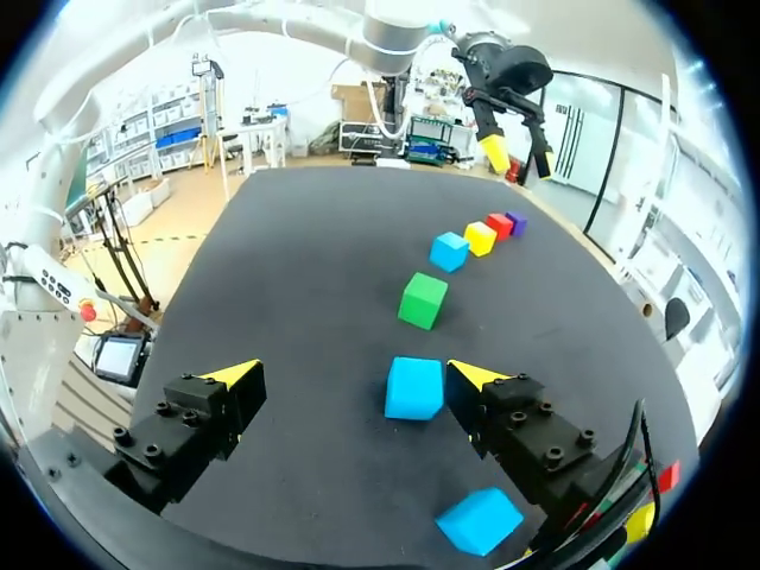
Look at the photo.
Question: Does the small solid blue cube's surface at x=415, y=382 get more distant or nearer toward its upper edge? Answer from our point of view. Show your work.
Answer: Normal (right, down, forward): x=0.10, y=-0.73, z=-0.67
Result: more distant

